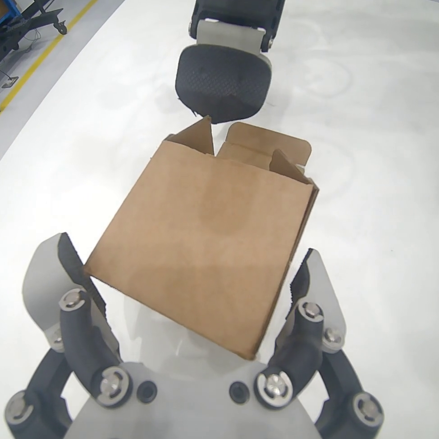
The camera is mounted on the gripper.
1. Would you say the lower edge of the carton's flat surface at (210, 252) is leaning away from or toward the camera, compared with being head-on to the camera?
toward
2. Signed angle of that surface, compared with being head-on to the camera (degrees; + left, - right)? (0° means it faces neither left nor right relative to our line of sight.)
-1
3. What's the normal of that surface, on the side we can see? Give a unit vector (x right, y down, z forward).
[0.05, -0.31, -0.95]
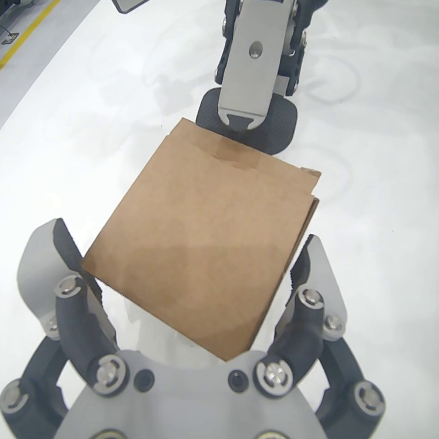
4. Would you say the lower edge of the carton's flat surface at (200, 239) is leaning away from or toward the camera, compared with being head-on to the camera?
toward
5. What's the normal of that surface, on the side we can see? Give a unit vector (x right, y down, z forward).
[0.05, -0.36, -0.93]
